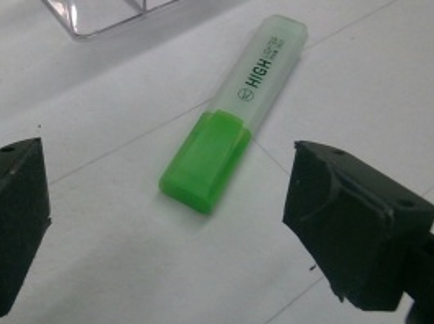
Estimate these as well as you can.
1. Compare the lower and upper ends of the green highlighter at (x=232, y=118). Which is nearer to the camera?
the lower end
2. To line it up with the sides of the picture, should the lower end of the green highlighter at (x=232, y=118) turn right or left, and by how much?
turn it 31° right
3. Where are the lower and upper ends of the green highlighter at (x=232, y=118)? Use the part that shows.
(x=180, y=202) and (x=293, y=18)
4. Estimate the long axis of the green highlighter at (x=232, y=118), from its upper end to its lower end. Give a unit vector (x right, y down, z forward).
(-0.42, 0.72, -0.56)
